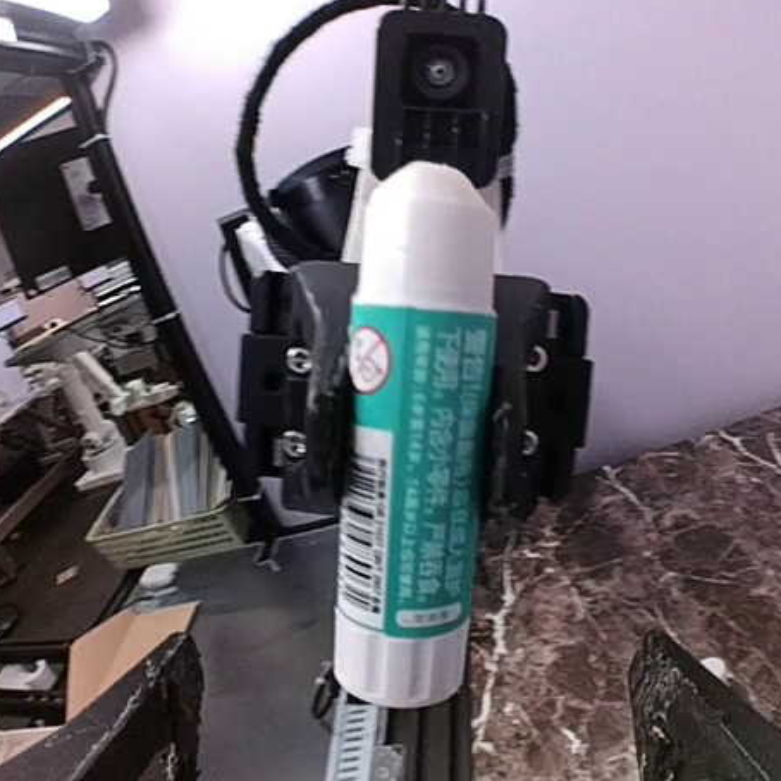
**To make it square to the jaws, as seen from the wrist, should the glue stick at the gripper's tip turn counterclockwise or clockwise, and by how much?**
turn it 4 deg counterclockwise

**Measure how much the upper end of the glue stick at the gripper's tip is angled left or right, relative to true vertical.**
25 deg right

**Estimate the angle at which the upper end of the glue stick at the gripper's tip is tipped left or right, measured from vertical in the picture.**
4 deg right

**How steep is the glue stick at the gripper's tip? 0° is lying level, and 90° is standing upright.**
62 deg

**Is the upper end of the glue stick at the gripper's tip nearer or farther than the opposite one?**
nearer

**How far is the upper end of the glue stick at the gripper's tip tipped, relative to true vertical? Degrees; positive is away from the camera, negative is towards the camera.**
15

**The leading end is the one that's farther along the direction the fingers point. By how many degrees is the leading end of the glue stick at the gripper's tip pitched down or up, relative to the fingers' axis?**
67 deg up

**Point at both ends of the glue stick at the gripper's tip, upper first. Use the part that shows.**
(435, 163) and (398, 708)

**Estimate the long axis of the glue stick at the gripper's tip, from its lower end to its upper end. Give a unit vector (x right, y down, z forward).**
x=0.06, y=-0.99, z=-0.08

